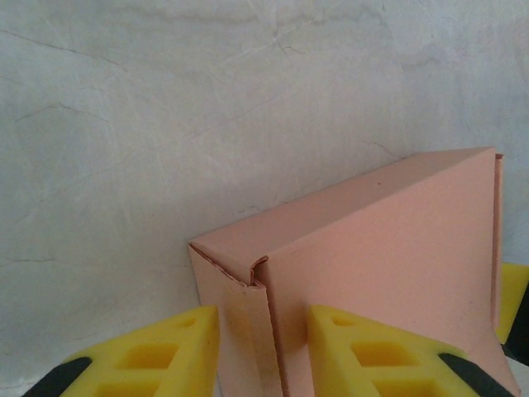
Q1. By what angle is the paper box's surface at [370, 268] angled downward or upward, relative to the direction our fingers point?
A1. Upward by 18 degrees

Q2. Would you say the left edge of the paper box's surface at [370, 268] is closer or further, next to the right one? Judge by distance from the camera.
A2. Closer

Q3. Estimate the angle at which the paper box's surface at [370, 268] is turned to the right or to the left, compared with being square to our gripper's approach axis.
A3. To the right by 36 degrees

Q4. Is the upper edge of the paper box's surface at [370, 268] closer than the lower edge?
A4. Yes

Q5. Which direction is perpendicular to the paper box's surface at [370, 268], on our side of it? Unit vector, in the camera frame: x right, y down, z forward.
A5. [0.58, 0.11, -0.81]

